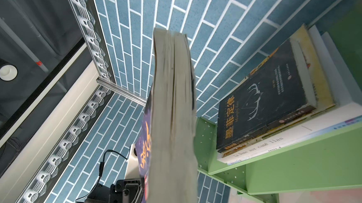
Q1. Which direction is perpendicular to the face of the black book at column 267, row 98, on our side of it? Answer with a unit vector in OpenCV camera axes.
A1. (-0.90, -0.41, -0.14)

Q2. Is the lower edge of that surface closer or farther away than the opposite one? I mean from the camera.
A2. Closer.

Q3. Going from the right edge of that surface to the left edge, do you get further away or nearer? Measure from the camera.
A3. Further away.

